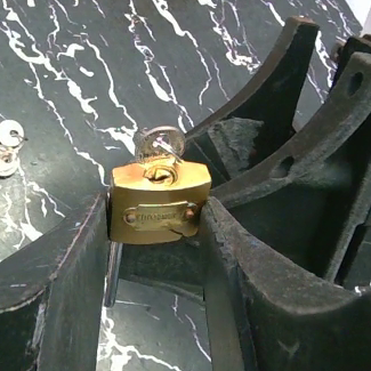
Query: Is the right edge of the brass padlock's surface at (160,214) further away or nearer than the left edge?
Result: Further away.
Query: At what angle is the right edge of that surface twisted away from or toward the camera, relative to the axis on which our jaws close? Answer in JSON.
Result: {"direction": "away", "degrees": 10}
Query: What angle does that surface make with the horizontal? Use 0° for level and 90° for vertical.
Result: 55 degrees.
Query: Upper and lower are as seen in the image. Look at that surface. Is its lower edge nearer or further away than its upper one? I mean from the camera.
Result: Further away.
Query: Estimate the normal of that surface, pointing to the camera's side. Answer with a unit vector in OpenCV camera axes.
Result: [0.21, 0.60, -0.77]
